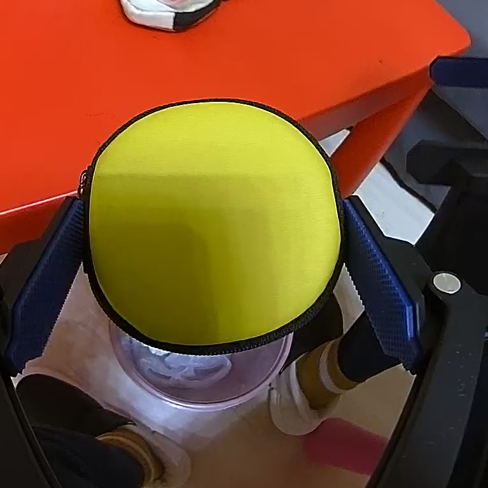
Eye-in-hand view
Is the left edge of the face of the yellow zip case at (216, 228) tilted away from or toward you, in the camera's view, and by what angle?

Toward by 4°

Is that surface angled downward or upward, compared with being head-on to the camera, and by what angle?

Up by 3°

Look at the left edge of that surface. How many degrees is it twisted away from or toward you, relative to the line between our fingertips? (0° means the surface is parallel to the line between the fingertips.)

Toward by 3°

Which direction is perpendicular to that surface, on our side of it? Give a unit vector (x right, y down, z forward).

(0.14, -0.02, -0.99)

